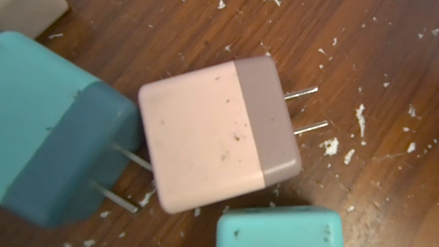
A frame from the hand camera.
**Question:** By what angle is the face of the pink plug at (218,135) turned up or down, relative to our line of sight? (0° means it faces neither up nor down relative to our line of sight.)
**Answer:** 6 degrees up

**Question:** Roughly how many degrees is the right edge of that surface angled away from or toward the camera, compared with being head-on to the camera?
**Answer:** 5 degrees toward the camera

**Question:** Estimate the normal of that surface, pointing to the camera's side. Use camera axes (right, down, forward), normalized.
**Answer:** [-0.08, -0.14, -0.99]

